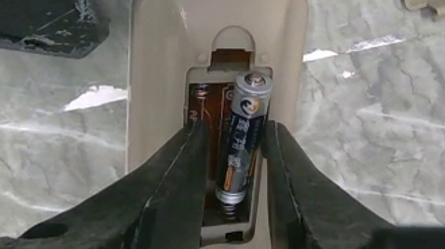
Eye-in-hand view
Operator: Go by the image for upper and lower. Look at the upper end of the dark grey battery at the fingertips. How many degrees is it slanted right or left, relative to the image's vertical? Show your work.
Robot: Ends: upper (257, 71); lower (227, 214)
Result: Right by 12°.
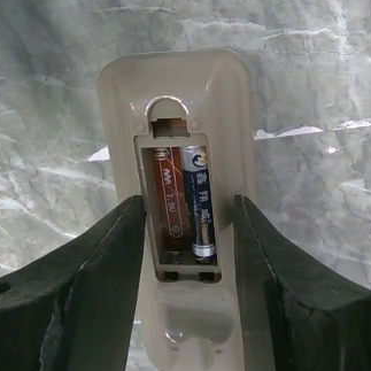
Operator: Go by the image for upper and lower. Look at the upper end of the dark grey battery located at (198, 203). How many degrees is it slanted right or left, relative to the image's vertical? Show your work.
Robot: Ends: upper (192, 146); lower (205, 261)
Result: Left by 6°.
